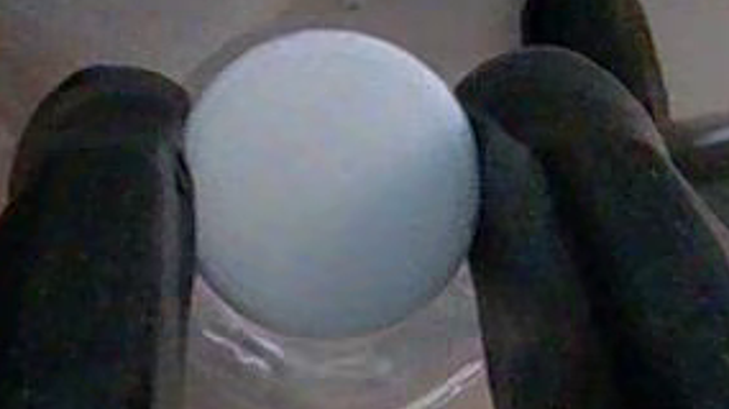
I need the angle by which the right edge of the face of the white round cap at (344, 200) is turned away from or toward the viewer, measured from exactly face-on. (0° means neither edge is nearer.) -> away from the viewer by 4 degrees
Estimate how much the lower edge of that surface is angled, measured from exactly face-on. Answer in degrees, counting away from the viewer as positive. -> 0
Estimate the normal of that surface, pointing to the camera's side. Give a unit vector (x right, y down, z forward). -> [0.09, 0.00, -1.00]
